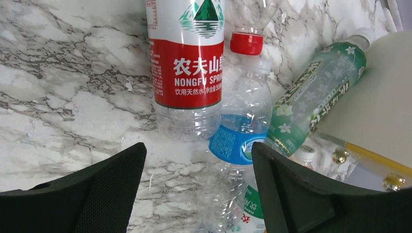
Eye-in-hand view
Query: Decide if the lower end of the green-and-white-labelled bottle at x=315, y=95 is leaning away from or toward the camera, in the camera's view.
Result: toward the camera
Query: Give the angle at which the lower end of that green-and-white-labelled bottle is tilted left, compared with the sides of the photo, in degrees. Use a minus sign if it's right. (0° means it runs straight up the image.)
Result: 38
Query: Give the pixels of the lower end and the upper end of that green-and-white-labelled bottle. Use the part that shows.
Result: x=272, y=148 and x=367, y=28
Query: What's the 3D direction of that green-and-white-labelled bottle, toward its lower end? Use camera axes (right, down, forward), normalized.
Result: x=-0.64, y=0.76, z=-0.09
